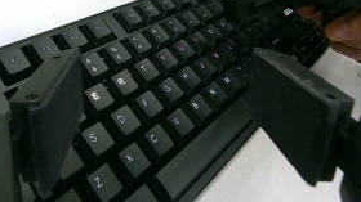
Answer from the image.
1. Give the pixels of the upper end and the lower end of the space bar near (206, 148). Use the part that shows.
(249, 104) and (161, 193)
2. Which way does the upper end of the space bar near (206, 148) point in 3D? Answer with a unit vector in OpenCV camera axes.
x=0.62, y=-0.47, z=0.63
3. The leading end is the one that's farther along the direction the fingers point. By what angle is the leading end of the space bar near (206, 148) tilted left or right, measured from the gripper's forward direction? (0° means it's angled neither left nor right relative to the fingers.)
right by 45°
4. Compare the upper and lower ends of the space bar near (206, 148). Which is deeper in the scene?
the upper end
